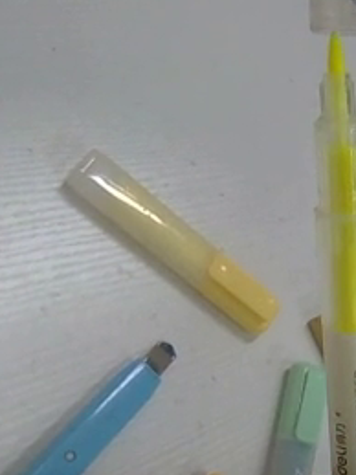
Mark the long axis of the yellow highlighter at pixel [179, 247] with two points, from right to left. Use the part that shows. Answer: [270, 322] and [78, 163]
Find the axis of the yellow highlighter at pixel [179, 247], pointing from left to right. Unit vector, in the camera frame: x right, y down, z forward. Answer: (0.77, 0.64, 0.09)
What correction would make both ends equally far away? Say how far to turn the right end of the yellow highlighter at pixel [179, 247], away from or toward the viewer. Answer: turn it 6 deg toward the viewer
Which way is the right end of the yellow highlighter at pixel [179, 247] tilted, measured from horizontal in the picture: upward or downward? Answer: down
